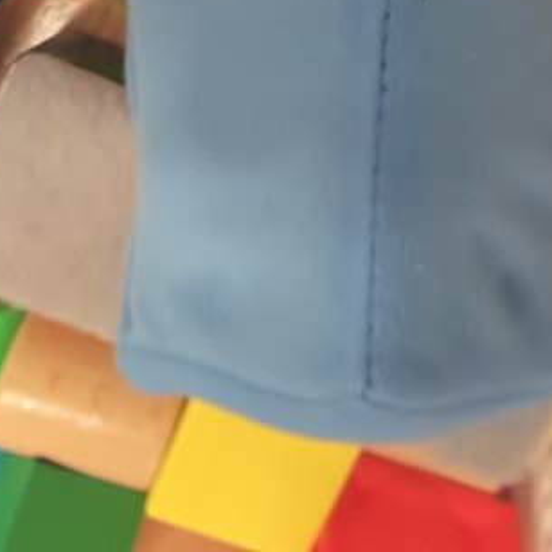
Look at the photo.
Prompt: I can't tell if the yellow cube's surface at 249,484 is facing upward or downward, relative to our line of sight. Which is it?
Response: down

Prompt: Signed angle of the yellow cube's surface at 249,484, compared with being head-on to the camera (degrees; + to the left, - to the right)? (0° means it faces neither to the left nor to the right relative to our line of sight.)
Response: 3

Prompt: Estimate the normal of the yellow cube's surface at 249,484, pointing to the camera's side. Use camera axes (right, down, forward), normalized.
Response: x=-0.03, y=0.45, z=-0.89

